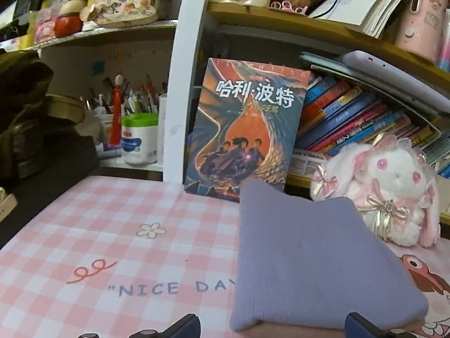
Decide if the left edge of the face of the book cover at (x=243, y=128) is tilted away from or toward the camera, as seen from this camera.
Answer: Away.
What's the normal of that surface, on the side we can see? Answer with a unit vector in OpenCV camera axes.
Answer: (-0.29, 0.08, -0.95)
